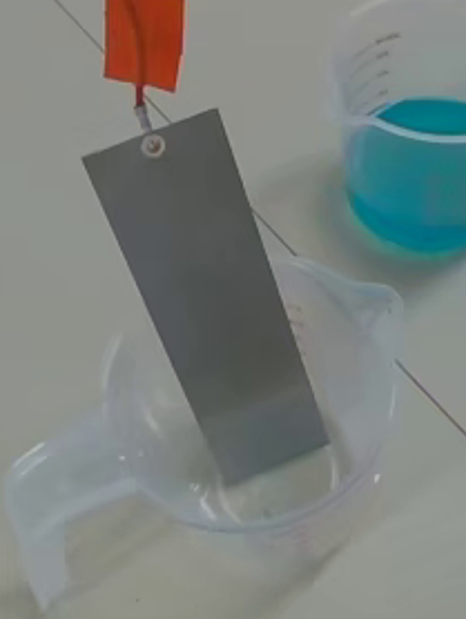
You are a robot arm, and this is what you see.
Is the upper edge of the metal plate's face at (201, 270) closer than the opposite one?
yes
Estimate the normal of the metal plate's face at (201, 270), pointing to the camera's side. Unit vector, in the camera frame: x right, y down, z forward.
x=0.22, y=0.45, z=-0.87
